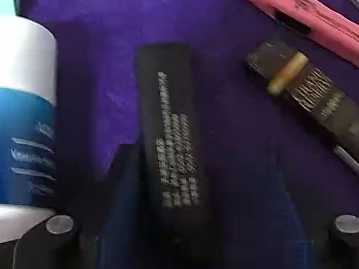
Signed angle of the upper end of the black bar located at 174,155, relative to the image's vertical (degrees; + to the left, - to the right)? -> 9
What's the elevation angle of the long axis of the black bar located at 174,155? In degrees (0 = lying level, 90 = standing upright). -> 1 deg
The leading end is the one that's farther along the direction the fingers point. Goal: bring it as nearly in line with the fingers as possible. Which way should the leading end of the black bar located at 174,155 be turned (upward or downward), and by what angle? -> turn it 50 deg down
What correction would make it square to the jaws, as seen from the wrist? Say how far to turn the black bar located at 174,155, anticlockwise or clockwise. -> turn it 13 deg clockwise
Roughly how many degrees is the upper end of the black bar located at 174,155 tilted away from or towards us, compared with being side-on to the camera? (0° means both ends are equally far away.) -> 12 deg away
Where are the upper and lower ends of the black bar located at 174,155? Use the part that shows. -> 158,43 and 193,267
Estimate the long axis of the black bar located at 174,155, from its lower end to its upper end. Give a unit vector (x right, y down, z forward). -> x=-0.15, y=-0.96, z=0.24
